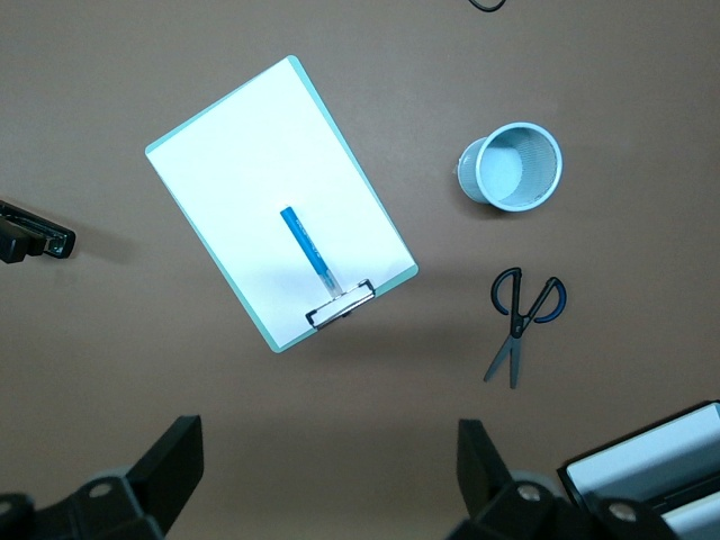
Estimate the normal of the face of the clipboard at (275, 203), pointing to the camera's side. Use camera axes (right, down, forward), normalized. [-0.01, 0.16, -0.99]
